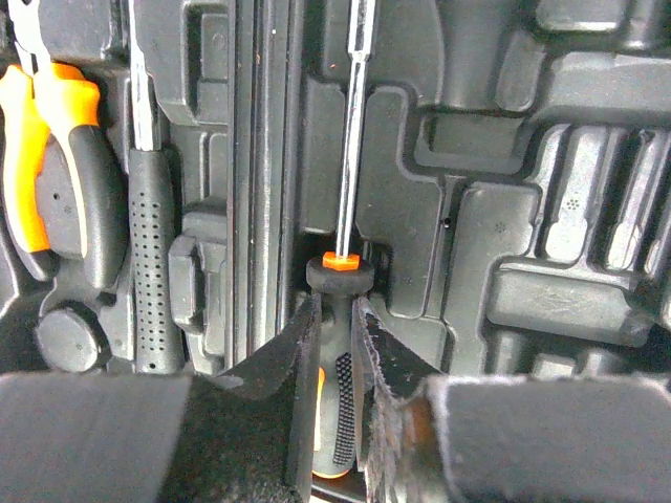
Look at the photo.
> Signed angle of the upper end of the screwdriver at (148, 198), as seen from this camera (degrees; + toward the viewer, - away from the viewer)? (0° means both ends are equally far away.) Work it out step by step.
Ends: upper (139, 1); lower (157, 375)
Axis, lower to upper (right, down, forward): (0.10, -0.94, -0.32)
Result: 15
